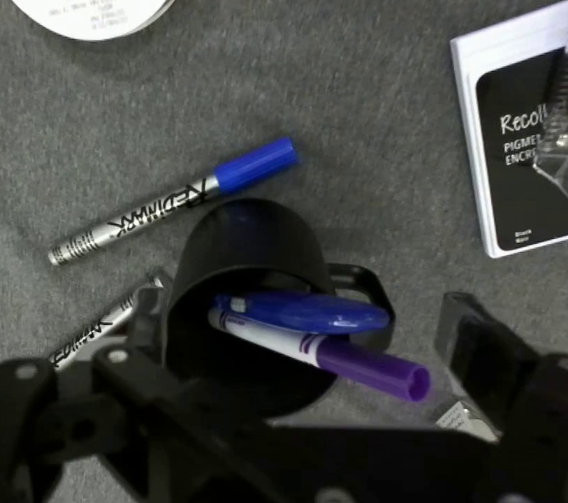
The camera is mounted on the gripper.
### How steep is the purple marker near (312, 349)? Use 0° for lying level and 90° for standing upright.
49 degrees

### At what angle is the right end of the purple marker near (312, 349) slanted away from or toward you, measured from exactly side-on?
49 degrees toward

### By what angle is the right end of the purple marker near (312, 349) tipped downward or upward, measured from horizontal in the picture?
18 degrees down

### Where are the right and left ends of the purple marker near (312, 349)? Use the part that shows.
(429, 387) and (207, 315)

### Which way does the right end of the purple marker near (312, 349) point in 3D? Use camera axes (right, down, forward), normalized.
(0.62, 0.05, -0.78)

